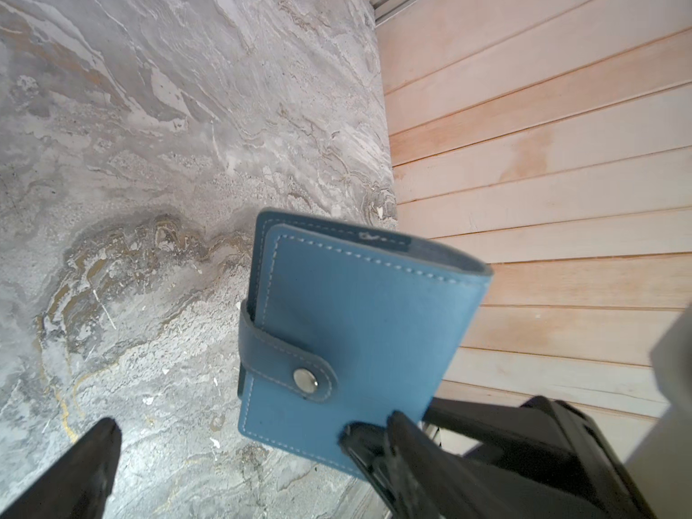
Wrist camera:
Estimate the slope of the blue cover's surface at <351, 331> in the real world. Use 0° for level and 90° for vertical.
66 degrees
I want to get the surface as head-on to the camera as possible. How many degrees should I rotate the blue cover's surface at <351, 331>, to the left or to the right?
0 degrees
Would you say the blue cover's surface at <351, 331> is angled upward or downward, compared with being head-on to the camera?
downward
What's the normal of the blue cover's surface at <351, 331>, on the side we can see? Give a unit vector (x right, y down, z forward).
[0.00, 0.43, -0.90]
